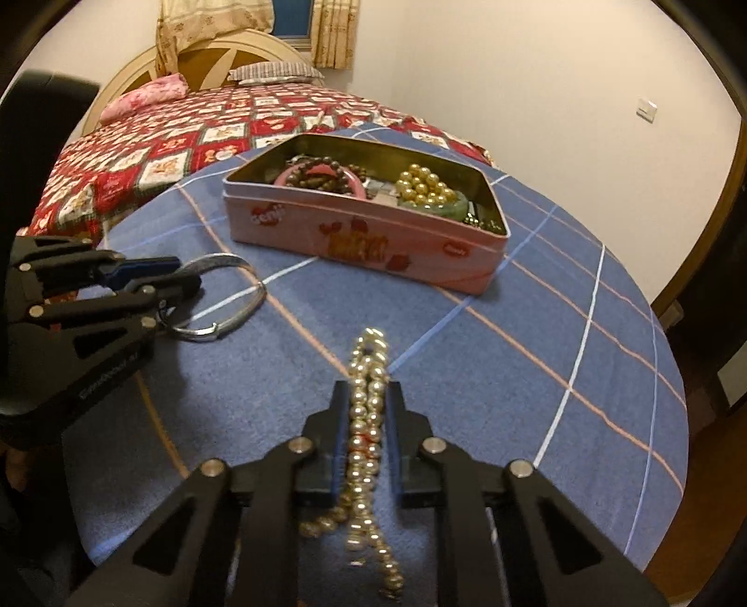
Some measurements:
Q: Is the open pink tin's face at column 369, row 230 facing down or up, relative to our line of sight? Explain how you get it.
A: Normal (right, down, forward): (-0.17, 0.65, -0.74)
Result: down
